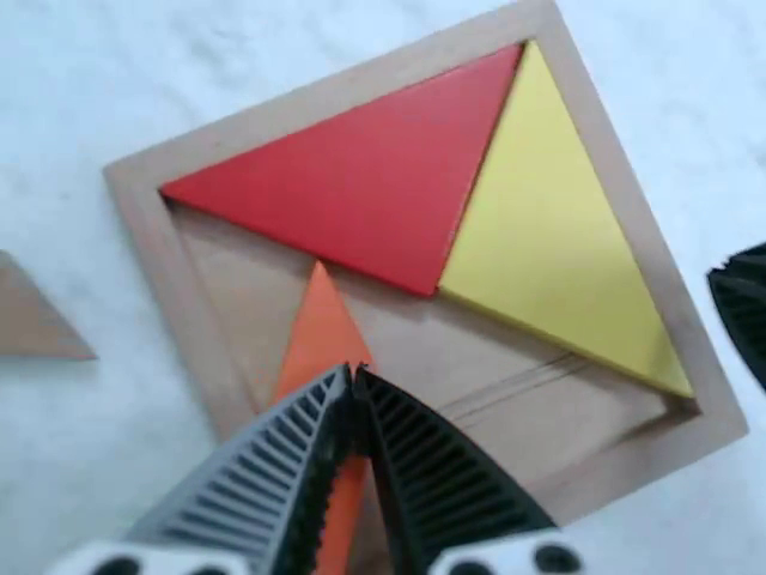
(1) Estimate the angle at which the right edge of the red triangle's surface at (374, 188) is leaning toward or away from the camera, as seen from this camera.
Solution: 3° away
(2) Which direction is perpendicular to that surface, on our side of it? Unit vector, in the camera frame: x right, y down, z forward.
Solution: [0.06, -0.06, -1.00]
